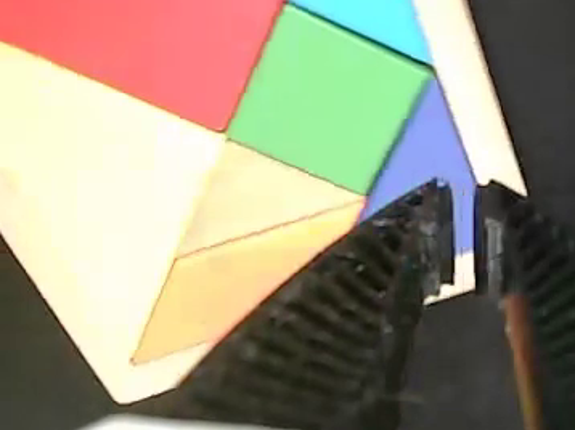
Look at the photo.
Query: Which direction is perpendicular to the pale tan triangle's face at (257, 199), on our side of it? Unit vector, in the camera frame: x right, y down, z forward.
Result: [-0.17, 0.45, -0.88]
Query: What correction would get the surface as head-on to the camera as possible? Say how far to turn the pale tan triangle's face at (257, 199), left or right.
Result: Turn it right by 13 degrees
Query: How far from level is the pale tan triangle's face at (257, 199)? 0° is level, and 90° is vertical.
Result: 1 degree
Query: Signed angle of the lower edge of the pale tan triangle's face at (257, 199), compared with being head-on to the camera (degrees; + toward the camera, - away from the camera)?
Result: -26
